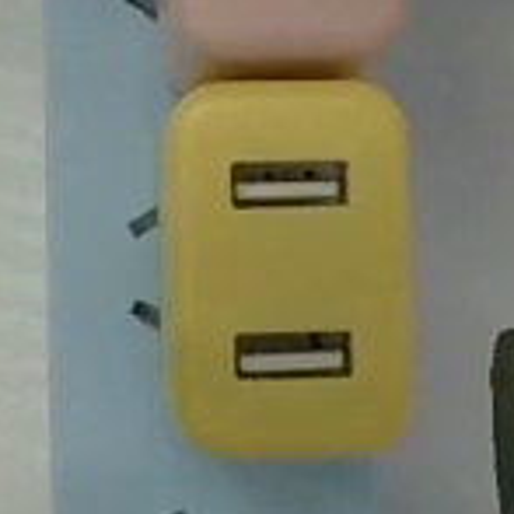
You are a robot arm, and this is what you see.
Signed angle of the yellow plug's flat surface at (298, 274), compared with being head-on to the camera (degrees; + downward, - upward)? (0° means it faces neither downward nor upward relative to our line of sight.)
2

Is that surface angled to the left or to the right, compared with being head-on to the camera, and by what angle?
Right by 7 deg

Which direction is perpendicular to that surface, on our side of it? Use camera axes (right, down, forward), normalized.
[0.09, 0.02, -1.00]

